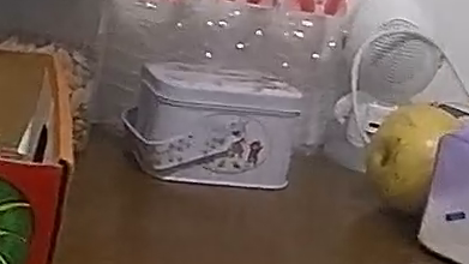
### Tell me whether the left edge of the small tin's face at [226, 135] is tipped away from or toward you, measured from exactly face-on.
Toward

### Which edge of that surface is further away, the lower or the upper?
Lower

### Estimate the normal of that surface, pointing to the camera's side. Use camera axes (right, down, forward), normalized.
(0.34, 0.23, -0.91)

